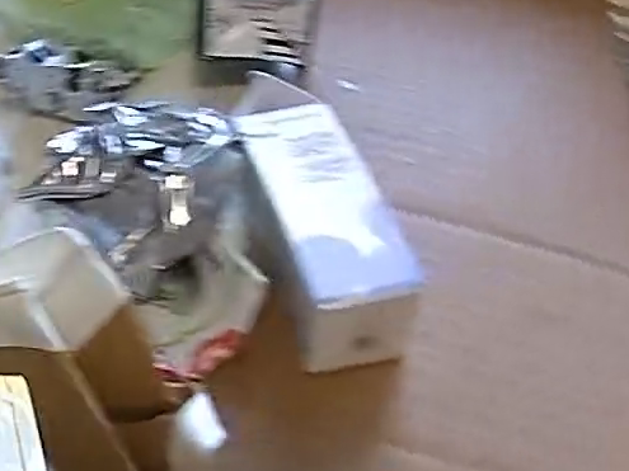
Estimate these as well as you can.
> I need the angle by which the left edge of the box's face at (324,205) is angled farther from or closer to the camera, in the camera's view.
Closer by 5 degrees.
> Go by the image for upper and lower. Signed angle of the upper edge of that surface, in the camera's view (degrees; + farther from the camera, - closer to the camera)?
44
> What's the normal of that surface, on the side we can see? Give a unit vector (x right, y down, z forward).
(0.06, -0.67, -0.74)
